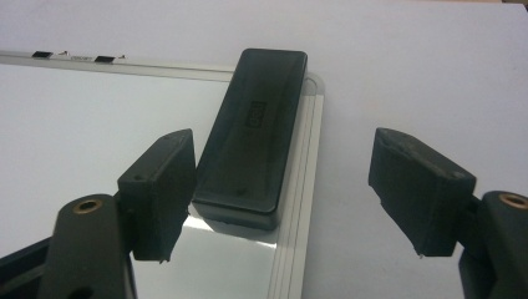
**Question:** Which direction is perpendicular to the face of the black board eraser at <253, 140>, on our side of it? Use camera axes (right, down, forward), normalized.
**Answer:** [-0.07, -0.54, -0.84]

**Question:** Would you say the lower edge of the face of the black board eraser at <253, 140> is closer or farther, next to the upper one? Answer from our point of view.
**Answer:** closer

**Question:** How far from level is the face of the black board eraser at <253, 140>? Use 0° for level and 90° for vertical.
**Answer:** 2 deg

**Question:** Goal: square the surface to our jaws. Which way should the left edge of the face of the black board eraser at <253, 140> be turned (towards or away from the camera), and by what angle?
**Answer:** turn it towards the camera by 5 deg

